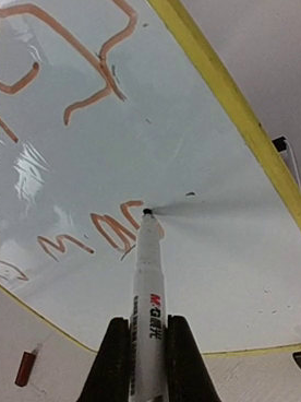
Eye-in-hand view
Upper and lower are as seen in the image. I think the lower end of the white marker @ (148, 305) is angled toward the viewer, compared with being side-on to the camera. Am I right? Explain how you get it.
Ends: lower (147, 401); upper (149, 210)
Axis, upper to lower (right, down, forward): x=0.00, y=0.53, z=-0.85
Result: yes
